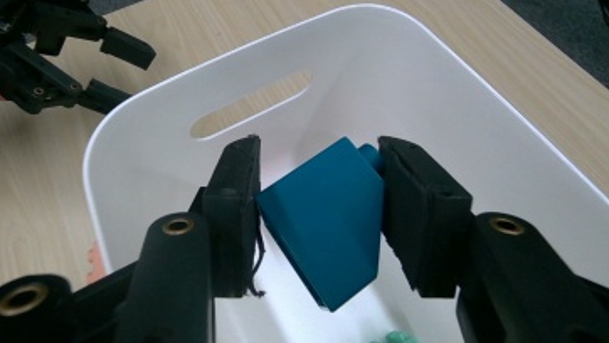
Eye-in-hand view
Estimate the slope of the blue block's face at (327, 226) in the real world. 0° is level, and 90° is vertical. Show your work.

Normal (right, down, forward): (0.17, -0.07, -0.98)
Up: (0.04, -0.39, -0.92)
Result: 20°

